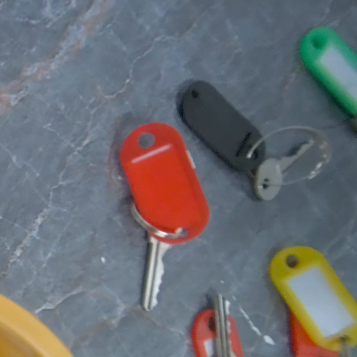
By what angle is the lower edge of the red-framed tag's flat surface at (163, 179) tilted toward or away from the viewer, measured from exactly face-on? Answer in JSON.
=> {"direction": "toward", "degrees": 7}
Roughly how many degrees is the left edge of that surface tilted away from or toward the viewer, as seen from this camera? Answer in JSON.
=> {"direction": "toward", "degrees": 9}
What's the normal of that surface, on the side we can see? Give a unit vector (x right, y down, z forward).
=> (0.18, -0.12, -0.98)
